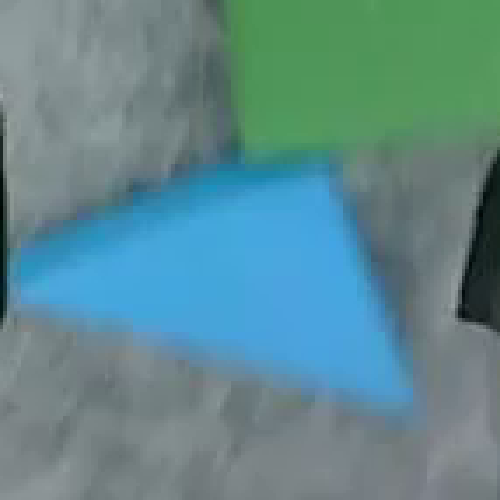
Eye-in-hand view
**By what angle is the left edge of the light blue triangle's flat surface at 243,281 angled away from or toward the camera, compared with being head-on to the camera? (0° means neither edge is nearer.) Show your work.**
Normal (right, down, forward): (0.23, 0.51, -0.83)
Result: toward the camera by 15 degrees

